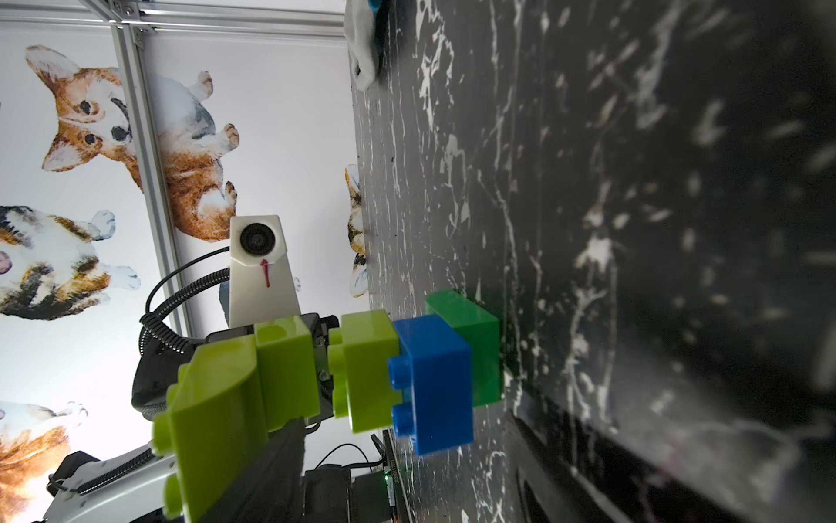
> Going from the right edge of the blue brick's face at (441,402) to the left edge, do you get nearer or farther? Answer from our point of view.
Nearer
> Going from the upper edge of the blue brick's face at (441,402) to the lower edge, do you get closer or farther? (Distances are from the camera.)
Farther
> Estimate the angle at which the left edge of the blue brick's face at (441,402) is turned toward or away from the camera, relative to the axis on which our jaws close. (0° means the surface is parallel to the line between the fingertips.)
12 deg toward the camera
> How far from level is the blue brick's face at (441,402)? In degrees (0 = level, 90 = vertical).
88 deg
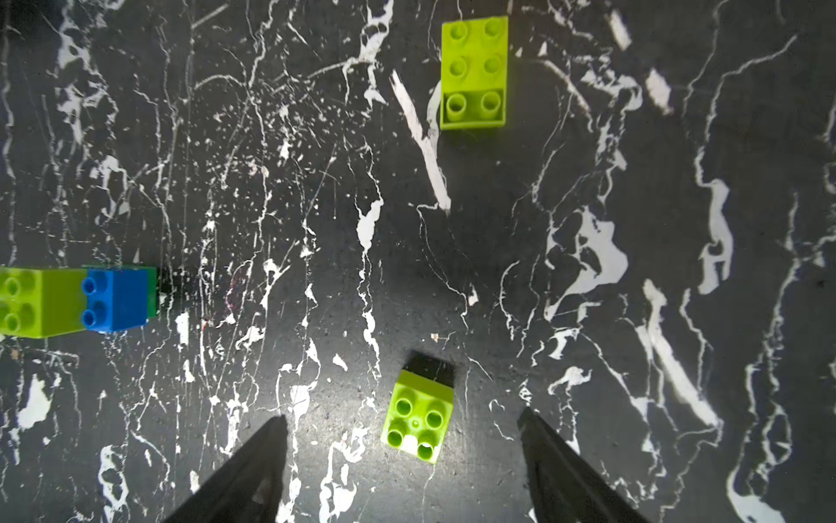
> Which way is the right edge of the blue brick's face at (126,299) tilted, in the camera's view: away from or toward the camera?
Away from the camera
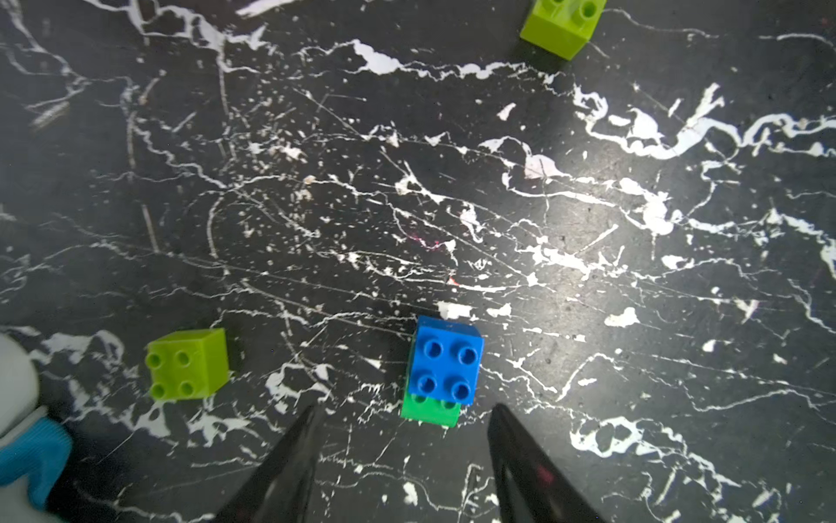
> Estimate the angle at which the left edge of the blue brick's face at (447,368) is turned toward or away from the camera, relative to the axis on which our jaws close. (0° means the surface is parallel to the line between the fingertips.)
2 deg away from the camera
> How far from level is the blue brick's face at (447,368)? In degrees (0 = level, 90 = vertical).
4 deg
